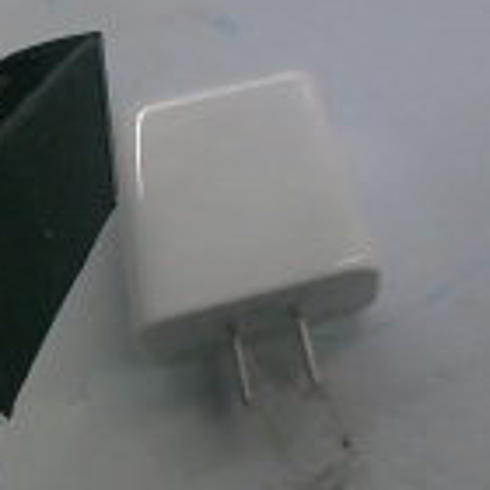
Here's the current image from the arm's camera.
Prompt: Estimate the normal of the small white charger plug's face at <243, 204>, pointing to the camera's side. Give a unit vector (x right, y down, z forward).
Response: (-0.06, -0.41, -0.91)

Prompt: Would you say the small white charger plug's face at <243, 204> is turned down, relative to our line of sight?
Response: no

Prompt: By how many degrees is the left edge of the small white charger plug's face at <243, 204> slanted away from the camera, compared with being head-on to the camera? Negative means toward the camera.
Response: 4

